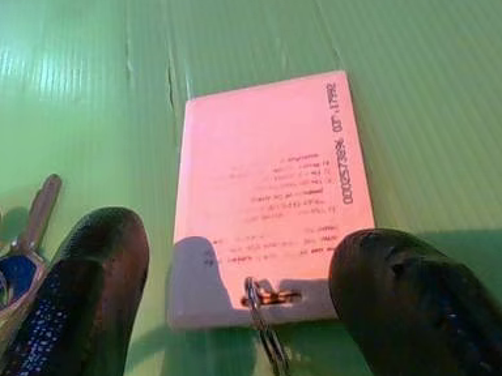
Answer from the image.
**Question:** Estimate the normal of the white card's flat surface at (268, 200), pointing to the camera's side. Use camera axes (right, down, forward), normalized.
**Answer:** [-0.22, -0.59, -0.78]

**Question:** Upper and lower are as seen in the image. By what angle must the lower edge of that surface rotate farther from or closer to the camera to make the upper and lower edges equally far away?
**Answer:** turn it farther from the camera by 35°

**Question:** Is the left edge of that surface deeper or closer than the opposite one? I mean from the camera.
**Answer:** deeper

